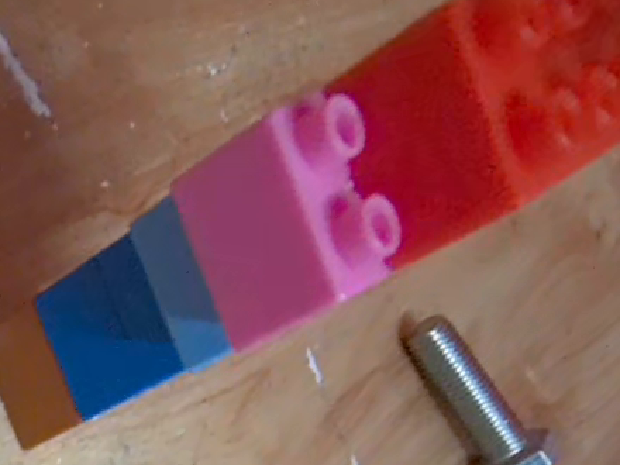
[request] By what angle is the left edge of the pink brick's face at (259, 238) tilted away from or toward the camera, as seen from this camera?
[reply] away by 30 degrees
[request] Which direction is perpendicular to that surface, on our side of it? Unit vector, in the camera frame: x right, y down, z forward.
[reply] x=-0.47, y=0.22, z=-0.86
